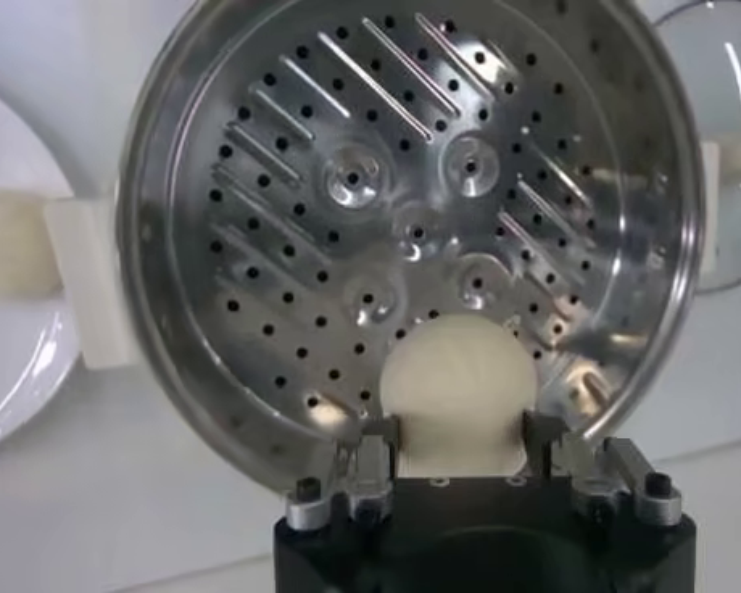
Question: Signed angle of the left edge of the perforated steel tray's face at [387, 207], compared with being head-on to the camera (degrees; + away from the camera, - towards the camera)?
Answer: -9

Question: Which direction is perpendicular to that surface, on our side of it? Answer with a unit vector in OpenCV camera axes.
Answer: (0.13, 0.19, -0.97)

